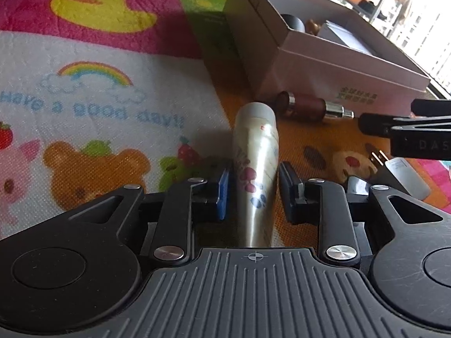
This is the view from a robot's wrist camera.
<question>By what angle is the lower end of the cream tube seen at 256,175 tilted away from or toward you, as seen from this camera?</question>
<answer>39° toward</answer>
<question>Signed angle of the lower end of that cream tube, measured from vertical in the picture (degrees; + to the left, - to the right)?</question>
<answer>1</answer>
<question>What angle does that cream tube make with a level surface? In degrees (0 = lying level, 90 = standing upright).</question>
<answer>5°</answer>
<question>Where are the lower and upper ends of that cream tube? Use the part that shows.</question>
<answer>254,247 and 257,102</answer>
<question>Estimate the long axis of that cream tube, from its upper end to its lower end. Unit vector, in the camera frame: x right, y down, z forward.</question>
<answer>[-0.09, 0.79, -0.61]</answer>
